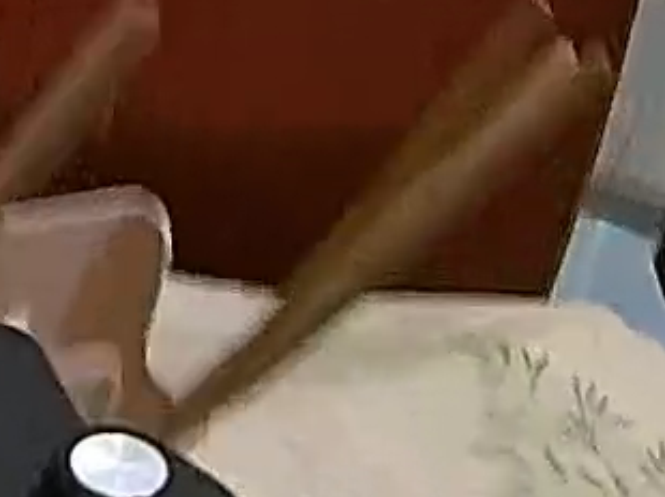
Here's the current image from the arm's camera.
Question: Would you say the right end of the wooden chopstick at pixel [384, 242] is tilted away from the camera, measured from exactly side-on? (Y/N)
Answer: N

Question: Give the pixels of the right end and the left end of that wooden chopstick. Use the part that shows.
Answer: [587, 36] and [162, 429]

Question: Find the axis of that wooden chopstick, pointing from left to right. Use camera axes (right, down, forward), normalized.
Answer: (0.75, -0.63, -0.21)

